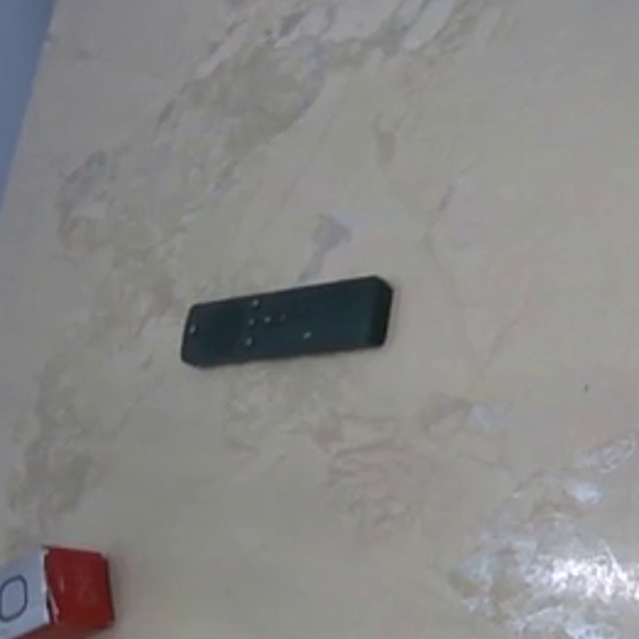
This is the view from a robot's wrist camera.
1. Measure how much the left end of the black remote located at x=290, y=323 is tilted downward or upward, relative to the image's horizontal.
downward by 9°
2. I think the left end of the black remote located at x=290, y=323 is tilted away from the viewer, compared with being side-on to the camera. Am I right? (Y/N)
Y
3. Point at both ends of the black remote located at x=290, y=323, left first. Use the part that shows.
x=177, y=342 and x=396, y=306
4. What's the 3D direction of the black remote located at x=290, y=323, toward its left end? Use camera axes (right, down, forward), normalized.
(-0.71, 0.15, 0.69)
